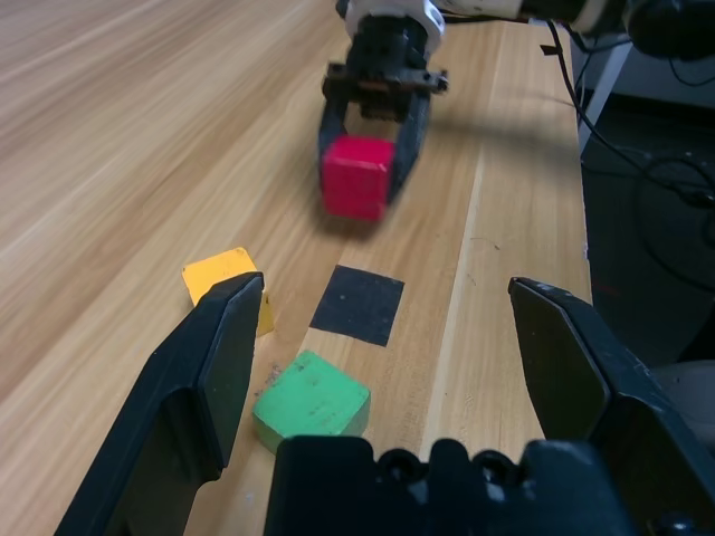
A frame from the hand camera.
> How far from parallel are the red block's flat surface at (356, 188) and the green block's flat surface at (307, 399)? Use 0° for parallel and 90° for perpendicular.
83°
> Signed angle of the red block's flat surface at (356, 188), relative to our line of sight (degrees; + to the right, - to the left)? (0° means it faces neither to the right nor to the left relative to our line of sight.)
-21
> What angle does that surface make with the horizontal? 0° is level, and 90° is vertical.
84°
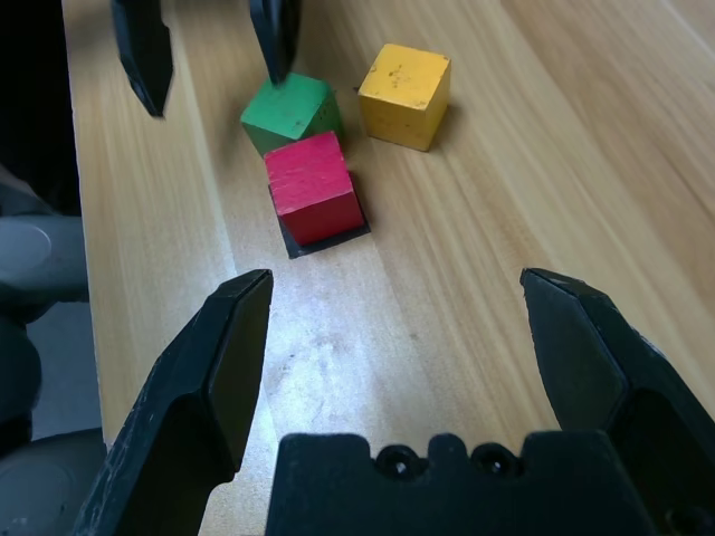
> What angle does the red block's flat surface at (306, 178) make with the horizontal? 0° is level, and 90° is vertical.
2°
